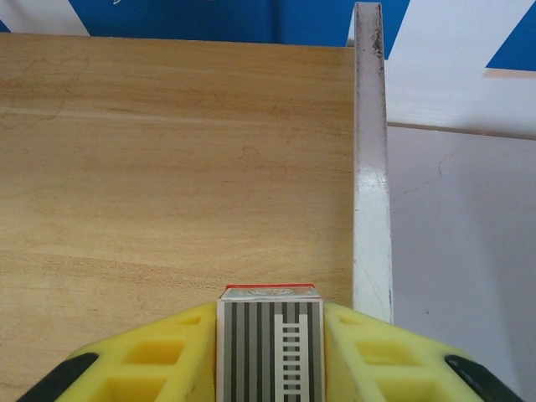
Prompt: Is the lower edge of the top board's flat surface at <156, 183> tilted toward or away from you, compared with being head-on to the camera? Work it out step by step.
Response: Normal (right, down, forward): [-0.03, -0.40, -0.92]
Result: Toward me.

